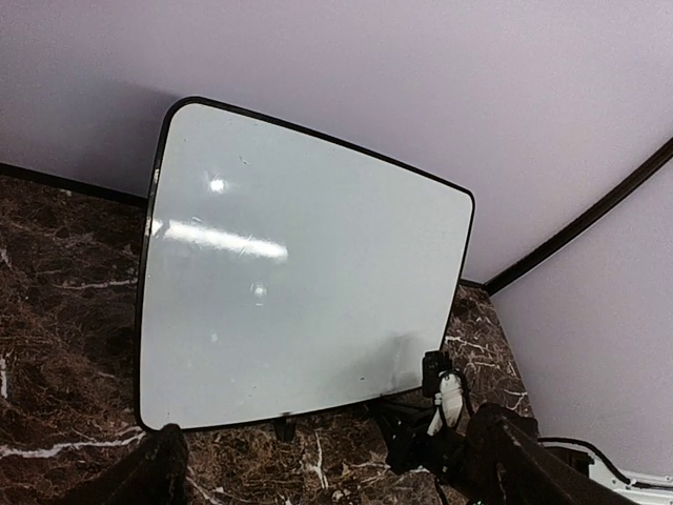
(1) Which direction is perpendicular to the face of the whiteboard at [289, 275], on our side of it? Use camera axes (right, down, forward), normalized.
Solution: [0.60, 0.21, -0.77]
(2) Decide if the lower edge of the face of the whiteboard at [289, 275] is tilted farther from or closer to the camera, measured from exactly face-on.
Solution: Farther.
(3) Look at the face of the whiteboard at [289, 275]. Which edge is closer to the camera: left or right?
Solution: Left.
